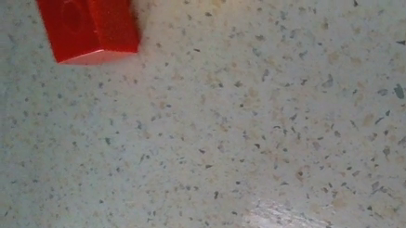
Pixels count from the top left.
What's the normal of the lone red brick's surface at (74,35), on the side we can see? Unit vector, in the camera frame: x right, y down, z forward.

(-0.59, 0.07, -0.81)

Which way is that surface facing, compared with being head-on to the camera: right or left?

Left

